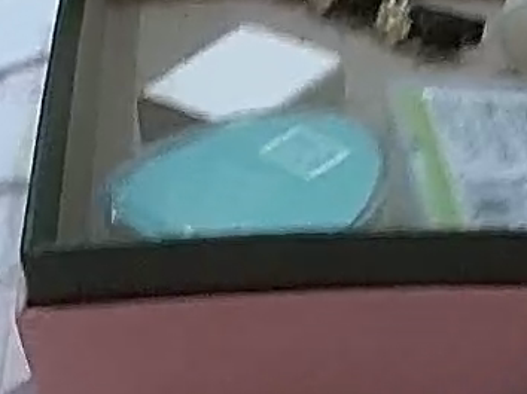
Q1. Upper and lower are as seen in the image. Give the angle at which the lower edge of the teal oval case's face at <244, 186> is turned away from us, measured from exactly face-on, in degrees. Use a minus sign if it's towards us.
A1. -53

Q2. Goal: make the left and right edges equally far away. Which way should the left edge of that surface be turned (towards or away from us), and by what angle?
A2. turn it away from us by 5°

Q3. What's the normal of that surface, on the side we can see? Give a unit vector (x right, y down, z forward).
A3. [0.06, -0.80, -0.60]

